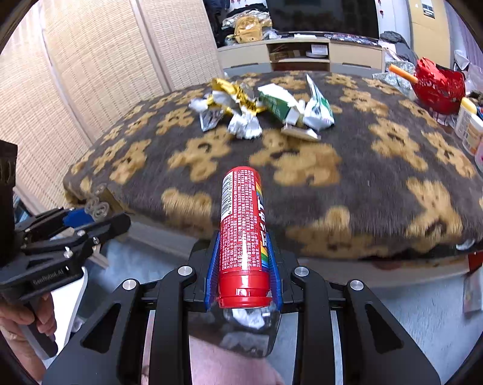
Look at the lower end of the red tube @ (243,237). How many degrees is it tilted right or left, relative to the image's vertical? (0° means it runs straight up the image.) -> right by 1 degree
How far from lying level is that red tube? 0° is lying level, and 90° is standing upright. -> 4 degrees
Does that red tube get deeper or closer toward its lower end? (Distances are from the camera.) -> closer
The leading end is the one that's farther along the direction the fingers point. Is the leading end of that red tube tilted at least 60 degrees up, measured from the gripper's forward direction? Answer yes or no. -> no
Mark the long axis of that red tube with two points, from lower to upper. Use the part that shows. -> (244,308) and (241,166)
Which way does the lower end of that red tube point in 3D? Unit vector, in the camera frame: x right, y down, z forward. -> [0.02, 0.80, -0.61]
